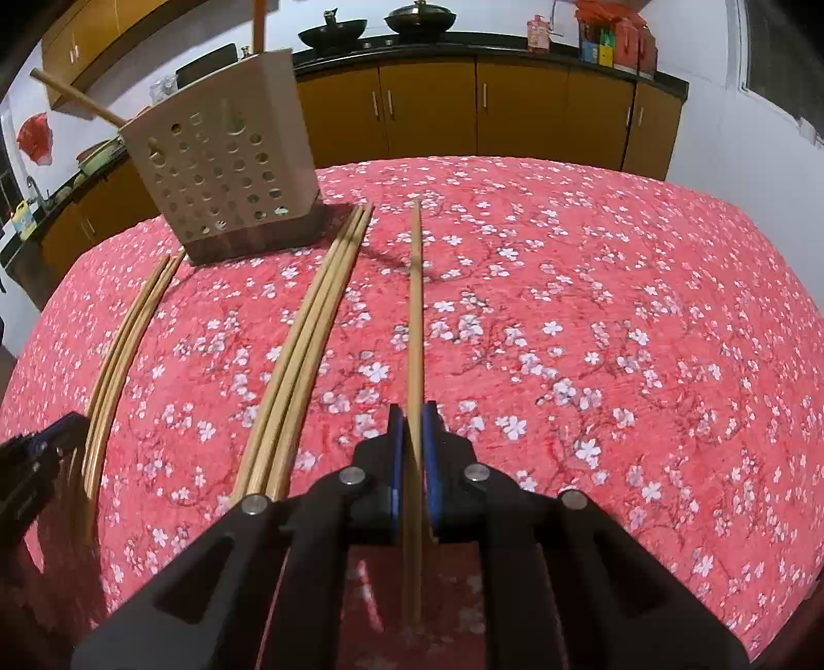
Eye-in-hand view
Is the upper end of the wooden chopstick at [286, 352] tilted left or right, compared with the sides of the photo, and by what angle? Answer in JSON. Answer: {"direction": "right", "degrees": 22}
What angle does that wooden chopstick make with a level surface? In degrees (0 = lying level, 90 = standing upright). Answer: 0°
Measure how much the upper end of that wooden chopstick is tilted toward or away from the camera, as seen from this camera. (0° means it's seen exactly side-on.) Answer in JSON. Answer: {"direction": "away", "degrees": 36}
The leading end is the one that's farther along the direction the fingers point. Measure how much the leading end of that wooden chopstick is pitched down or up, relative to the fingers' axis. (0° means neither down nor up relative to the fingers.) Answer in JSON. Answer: {"direction": "up", "degrees": 38}
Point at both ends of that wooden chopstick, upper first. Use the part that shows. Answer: [357, 205] and [235, 505]
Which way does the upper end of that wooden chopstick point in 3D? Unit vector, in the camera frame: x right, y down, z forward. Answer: x=0.14, y=-0.79, z=0.60
